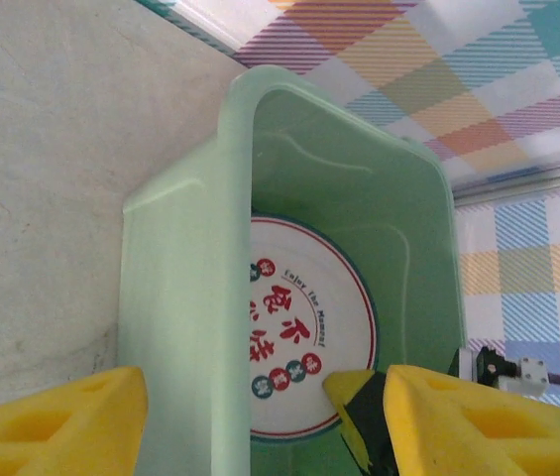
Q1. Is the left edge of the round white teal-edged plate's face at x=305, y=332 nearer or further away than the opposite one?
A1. nearer

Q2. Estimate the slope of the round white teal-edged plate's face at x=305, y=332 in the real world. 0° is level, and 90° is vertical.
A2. 26 degrees

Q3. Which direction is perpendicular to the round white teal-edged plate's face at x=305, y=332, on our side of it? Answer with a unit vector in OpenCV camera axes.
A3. x=0.32, y=-0.32, z=-0.89

